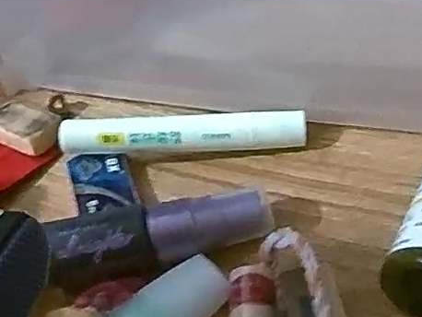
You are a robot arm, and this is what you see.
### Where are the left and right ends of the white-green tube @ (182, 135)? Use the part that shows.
(57, 136) and (307, 130)

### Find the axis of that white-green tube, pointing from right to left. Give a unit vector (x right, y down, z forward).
[-0.99, 0.03, 0.12]

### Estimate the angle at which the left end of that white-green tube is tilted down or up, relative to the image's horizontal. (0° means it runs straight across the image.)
1° down.

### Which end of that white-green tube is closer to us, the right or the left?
Right.

